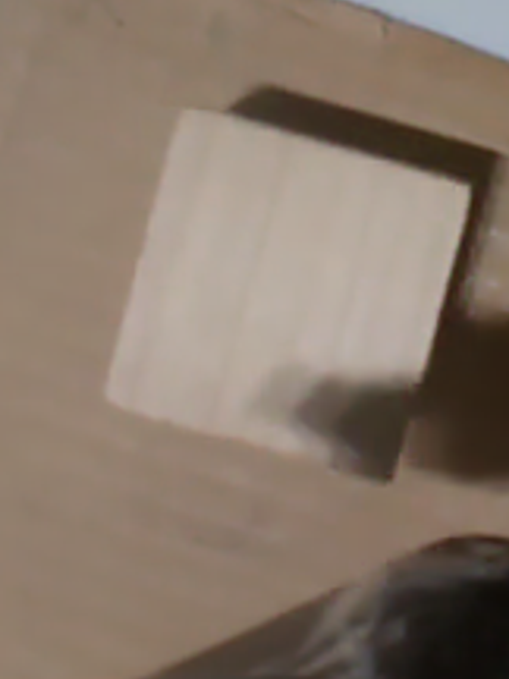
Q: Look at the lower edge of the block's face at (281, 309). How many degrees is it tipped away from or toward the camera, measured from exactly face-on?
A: away from the camera by 6°
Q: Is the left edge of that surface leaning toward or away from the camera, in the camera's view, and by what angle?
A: away from the camera by 5°
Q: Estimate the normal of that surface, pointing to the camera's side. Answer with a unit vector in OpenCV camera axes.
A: (-0.11, 0.13, -0.99)
